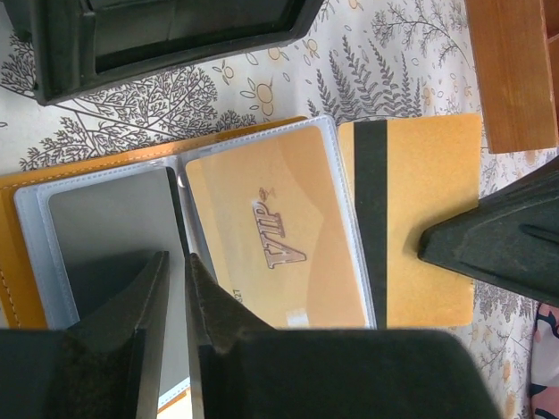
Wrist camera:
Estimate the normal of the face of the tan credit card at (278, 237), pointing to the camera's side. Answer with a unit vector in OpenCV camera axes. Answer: (0.42, -0.01, -0.91)
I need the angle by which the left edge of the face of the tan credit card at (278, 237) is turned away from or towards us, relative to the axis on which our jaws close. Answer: towards by 10°
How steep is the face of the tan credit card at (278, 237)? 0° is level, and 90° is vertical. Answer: 24°
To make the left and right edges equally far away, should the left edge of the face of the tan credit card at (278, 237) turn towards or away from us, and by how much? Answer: turn it away from us by 24°
